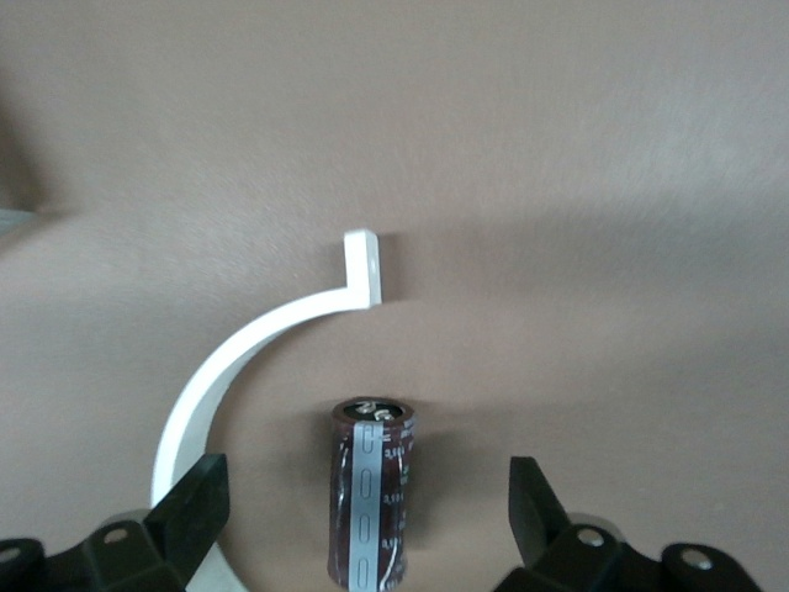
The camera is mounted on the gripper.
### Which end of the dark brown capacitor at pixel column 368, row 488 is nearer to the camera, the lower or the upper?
upper

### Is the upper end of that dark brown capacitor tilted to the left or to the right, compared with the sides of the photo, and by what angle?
right by 3°

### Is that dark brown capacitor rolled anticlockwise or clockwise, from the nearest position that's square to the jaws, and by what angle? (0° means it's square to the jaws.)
clockwise by 4°

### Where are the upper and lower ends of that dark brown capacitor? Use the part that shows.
column 373, row 398 and column 362, row 591

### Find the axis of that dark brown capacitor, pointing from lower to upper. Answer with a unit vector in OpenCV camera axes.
x=0.06, y=-0.99, z=-0.08

